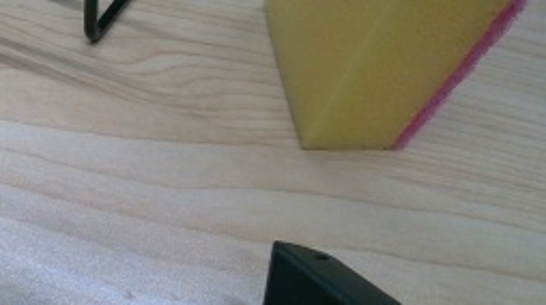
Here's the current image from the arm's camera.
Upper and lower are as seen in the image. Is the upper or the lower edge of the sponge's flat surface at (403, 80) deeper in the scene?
Lower

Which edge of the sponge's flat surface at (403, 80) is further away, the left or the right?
Right

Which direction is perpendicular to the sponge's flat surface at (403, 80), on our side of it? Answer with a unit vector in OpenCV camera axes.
[0.18, 0.76, -0.62]

